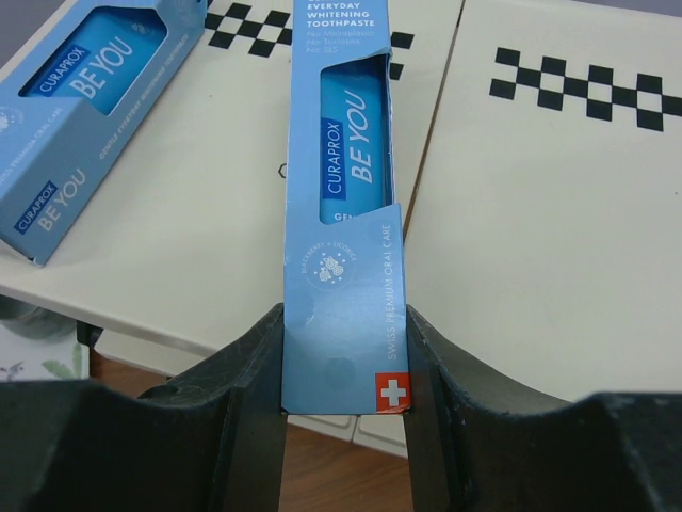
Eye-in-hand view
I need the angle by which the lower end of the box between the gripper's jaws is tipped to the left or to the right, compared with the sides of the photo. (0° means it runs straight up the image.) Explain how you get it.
Ends: lower (348, 413); upper (338, 0)
Result: Right by 1°
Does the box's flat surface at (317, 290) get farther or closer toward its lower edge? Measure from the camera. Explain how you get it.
Normal (right, down, forward): [-0.04, -0.34, -0.94]
Result: Closer
